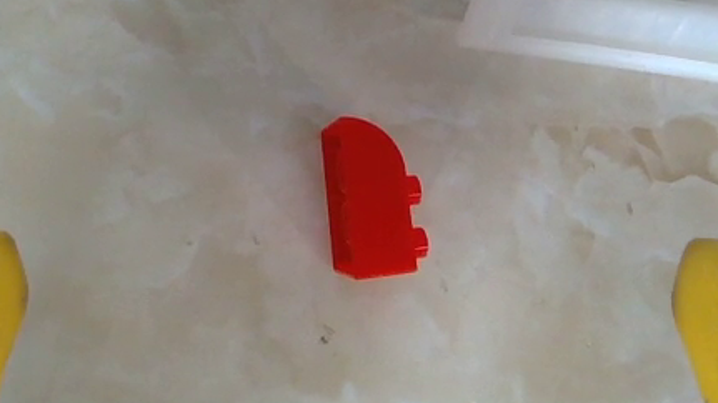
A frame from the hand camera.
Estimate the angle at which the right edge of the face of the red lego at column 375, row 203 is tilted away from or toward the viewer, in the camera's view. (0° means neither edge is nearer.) away by 10°
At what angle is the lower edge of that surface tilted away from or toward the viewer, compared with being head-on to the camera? toward by 1°
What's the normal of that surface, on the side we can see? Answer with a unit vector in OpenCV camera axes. x=0.14, y=-0.02, z=-0.99
